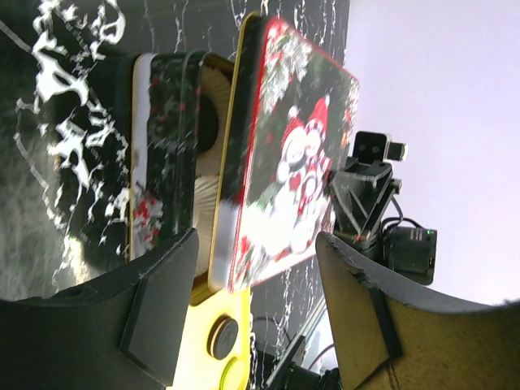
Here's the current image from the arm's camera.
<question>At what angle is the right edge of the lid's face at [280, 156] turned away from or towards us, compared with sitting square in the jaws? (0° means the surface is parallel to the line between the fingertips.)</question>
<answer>away from us by 54°</answer>
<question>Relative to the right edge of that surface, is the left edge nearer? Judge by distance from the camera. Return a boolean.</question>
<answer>true</answer>
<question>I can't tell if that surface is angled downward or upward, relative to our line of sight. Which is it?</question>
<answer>downward</answer>
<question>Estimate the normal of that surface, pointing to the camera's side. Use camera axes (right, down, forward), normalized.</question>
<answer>[0.81, 0.22, -0.54]</answer>
